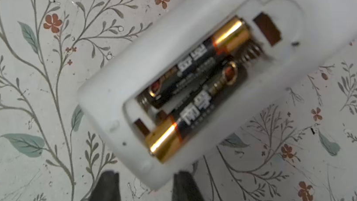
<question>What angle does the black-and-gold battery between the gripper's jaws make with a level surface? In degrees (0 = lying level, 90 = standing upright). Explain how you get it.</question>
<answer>Ends: lower [152, 155]; upper [240, 63]
Axis, upper to lower (right, down, forward): (-0.73, 0.68, 0.03)
Up: (0.32, -0.03, -0.95)
Result: 16 deg.</answer>
